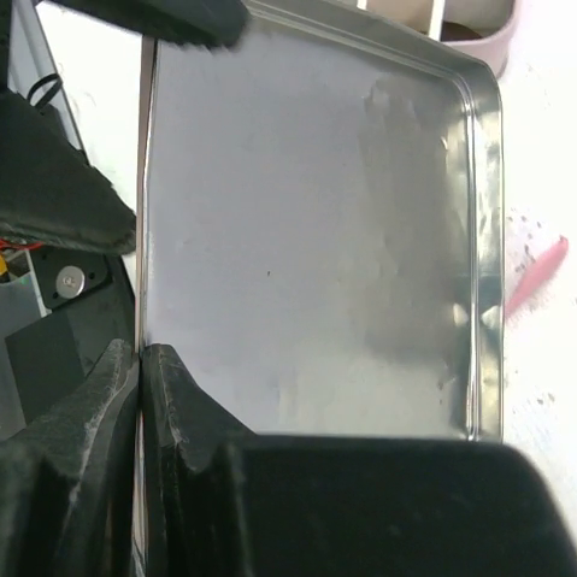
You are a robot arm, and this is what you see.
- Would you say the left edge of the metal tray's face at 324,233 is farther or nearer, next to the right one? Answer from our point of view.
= Nearer
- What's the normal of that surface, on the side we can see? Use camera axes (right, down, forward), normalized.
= (0.69, -0.02, -0.73)
